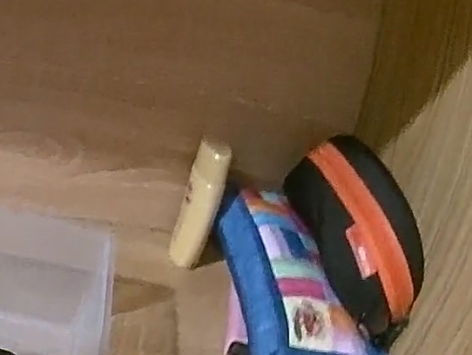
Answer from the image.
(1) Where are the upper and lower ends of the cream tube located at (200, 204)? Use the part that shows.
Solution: (218, 140) and (179, 268)
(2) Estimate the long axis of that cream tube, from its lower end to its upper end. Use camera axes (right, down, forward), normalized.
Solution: (0.29, -0.87, -0.40)
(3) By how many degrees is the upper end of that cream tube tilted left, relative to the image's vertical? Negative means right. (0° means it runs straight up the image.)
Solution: -17
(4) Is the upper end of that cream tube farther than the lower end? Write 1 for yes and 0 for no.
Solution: 0
